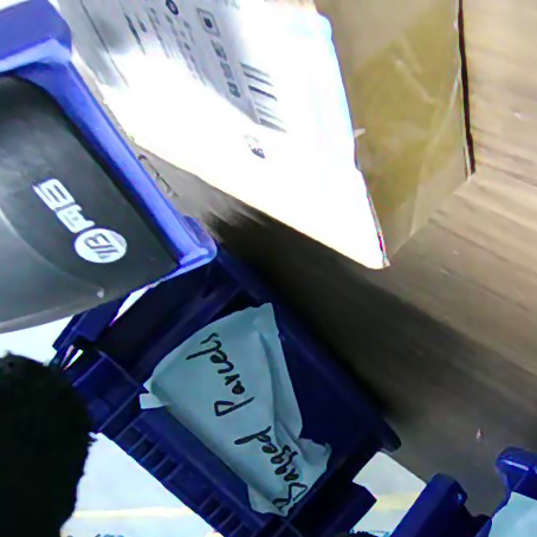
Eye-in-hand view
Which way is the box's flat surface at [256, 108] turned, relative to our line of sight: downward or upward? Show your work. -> Normal (right, down, forward): x=-0.68, y=0.65, z=-0.34
Result: Down
